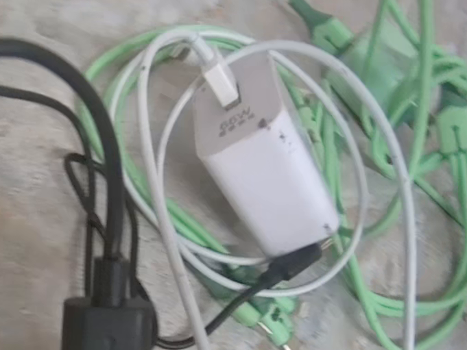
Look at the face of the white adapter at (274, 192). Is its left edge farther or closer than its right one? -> Closer.
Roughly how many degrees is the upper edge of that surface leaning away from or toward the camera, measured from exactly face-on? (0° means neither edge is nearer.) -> Toward by 28 deg.
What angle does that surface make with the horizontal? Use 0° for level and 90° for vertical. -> 65 deg.
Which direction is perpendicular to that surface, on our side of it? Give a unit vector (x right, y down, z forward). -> (0.09, 0.43, -0.90)
